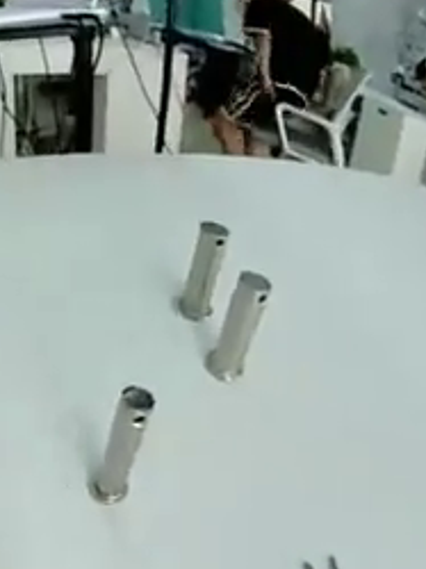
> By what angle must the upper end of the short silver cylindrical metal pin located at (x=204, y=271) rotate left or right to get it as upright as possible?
turn it 1° left
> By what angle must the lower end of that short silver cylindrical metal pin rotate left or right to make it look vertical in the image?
turn it 16° right
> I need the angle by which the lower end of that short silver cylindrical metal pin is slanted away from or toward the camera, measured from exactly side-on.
27° away
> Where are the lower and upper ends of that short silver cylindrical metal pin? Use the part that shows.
(x=190, y=319) and (x=217, y=223)
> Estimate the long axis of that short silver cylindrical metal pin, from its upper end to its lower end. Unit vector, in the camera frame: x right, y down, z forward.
(-0.28, 0.84, 0.47)
